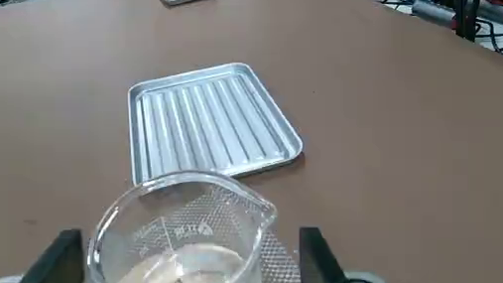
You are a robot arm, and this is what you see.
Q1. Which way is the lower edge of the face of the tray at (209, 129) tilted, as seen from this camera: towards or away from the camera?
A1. Towards the camera.

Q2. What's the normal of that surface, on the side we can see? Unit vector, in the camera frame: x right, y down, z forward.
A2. [-0.10, -0.78, -0.62]

